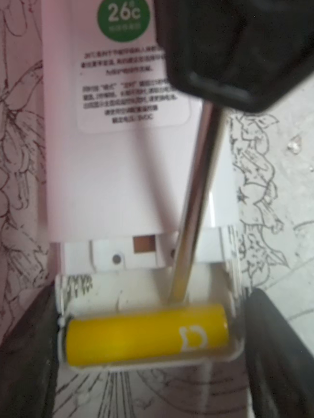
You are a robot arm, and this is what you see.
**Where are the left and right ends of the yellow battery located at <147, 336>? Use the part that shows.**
<64, 346> and <228, 326>

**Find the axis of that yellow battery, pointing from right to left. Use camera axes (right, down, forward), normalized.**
(-0.99, 0.11, 0.01)

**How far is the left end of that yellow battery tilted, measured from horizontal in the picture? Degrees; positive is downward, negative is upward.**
7

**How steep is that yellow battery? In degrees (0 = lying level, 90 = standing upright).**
1°.

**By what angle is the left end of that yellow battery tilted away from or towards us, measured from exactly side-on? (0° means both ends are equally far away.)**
4° away.

